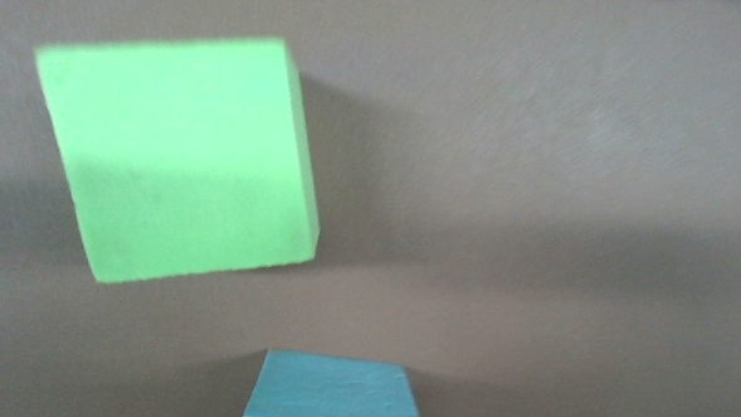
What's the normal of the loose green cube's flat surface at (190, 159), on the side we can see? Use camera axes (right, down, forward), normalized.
x=0.08, y=0.03, z=-1.00
